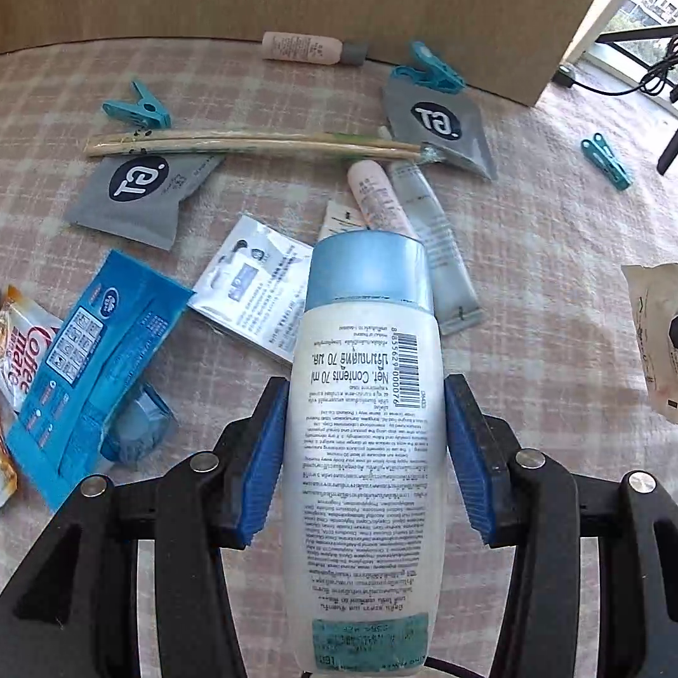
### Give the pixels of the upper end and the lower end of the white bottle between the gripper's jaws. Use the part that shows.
(x=370, y=230) and (x=364, y=676)

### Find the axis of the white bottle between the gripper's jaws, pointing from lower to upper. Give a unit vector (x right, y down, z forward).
(0.04, -0.94, 0.34)

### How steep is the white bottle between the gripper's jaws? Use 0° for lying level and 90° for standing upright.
9 degrees

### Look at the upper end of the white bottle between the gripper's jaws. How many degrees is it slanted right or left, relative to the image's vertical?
right by 1 degree

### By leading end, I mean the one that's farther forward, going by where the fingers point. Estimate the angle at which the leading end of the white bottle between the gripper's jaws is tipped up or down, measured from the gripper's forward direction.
up by 46 degrees

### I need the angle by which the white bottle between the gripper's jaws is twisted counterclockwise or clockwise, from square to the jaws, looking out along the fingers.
clockwise by 1 degree

